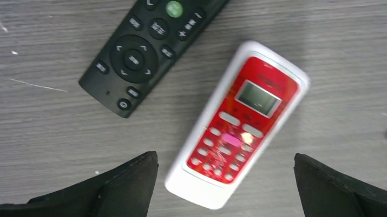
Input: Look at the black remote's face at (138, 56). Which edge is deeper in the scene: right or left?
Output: The left edge
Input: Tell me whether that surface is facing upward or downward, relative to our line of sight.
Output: Downward
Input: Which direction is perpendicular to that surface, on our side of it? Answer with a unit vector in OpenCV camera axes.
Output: x=-0.10, y=0.33, z=-0.94
